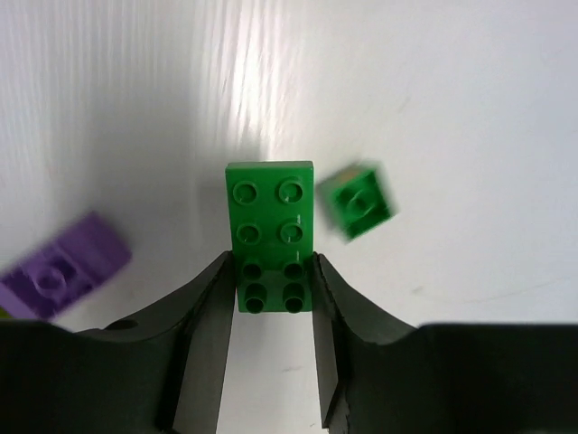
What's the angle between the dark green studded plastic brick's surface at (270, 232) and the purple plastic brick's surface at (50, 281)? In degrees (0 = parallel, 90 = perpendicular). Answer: 13 degrees
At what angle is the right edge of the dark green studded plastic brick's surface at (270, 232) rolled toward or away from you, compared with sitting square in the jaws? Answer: 4 degrees away from me
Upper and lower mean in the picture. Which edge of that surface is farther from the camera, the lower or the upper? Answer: The lower edge
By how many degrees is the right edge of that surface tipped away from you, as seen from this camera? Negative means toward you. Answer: 1
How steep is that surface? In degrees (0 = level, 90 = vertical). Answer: 12 degrees
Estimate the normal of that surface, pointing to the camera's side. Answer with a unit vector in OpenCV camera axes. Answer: (0.06, 0.36, -0.93)
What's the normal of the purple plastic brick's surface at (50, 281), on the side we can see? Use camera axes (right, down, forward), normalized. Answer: (0.21, 0.19, -0.96)
